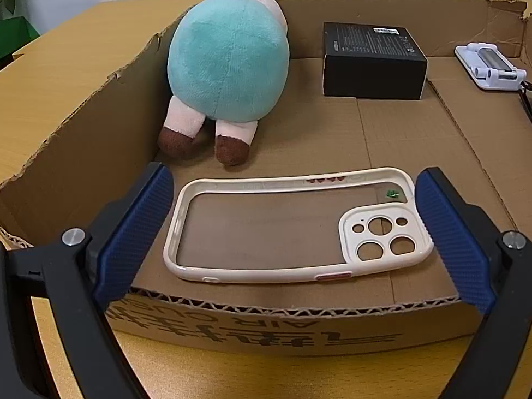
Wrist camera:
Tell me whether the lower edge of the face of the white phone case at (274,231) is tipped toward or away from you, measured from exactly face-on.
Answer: toward
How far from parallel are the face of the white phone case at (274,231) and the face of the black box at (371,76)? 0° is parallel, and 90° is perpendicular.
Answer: 86°
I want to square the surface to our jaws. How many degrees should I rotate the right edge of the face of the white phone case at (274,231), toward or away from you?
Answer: turn it away from me by 3°
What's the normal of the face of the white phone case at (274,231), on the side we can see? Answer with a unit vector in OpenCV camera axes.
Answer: (-0.08, -0.66, -0.75)
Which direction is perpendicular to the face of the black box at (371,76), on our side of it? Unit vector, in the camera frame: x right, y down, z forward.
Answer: (-0.15, 0.70, -0.69)
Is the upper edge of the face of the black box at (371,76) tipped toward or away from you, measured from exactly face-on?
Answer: toward
